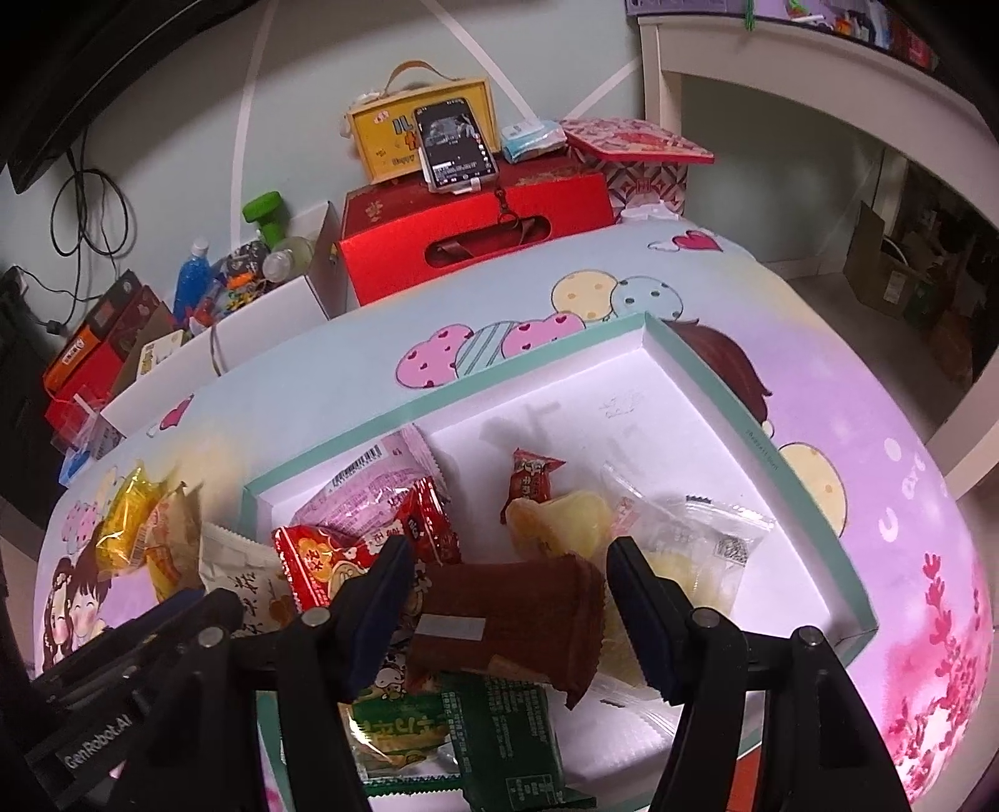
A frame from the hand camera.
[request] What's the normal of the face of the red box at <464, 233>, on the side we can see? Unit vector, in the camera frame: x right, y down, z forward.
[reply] (0.23, 0.42, -0.88)
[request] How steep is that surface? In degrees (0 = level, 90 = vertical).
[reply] 69°
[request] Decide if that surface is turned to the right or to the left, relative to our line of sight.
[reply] right
